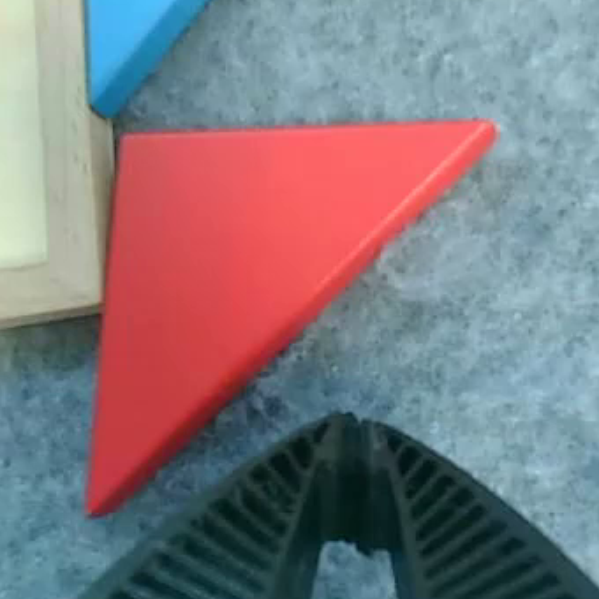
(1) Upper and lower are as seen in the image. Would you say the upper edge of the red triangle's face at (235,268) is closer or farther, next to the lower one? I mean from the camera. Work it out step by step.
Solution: Normal (right, down, forward): (-0.31, -0.16, -0.94)
Result: farther
